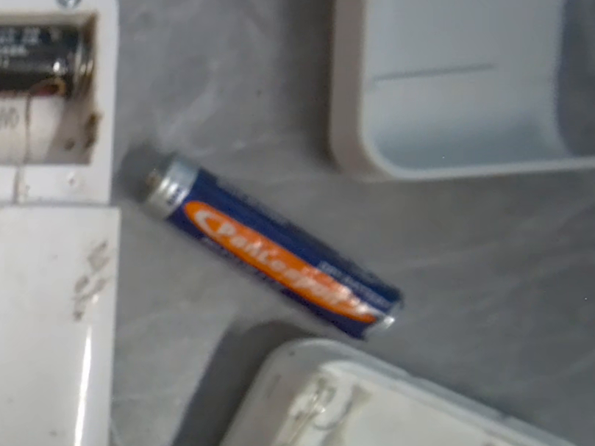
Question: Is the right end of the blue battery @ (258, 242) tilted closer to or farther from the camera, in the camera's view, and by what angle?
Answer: Farther from the camera by 22°

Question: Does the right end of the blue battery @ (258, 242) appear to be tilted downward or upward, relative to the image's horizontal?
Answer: Downward

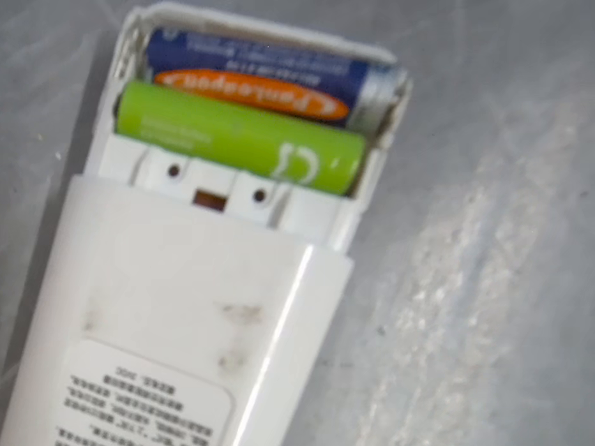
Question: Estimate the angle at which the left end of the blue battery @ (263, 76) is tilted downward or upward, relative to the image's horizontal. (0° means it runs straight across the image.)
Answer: Upward by 12°

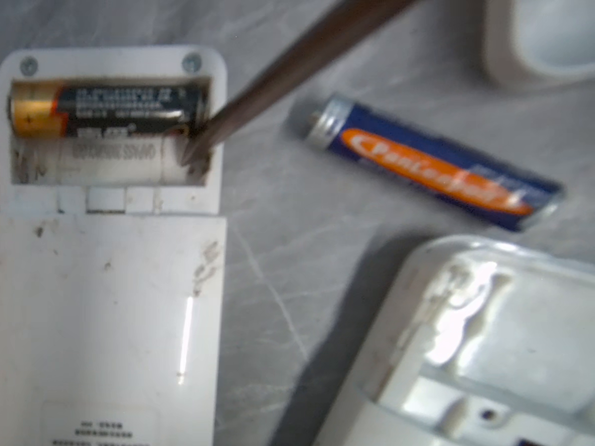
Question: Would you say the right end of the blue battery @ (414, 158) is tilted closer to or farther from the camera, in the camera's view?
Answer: Farther from the camera

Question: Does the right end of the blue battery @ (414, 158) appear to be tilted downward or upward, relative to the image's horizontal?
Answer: Downward

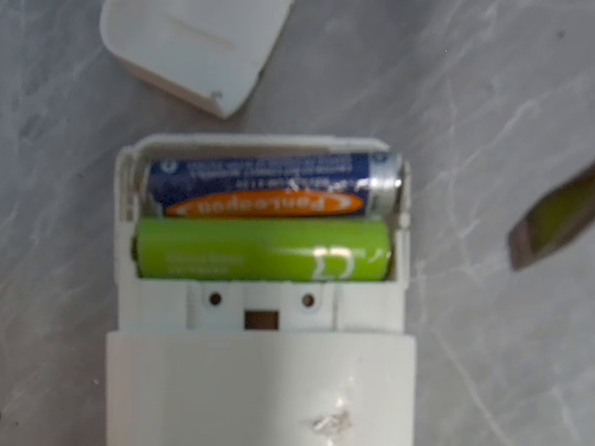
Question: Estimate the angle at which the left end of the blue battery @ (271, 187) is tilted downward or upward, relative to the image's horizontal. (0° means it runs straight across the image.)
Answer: 0°

